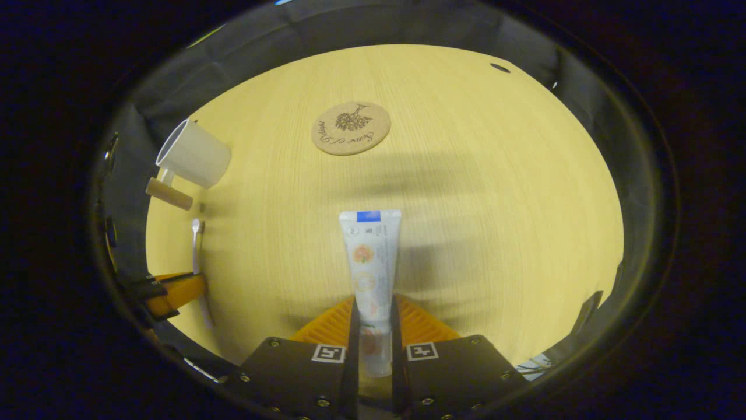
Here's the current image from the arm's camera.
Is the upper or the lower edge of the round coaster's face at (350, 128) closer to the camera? lower
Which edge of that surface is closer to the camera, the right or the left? right
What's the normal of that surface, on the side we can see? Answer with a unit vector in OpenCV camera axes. x=-0.09, y=-0.26, z=-0.96
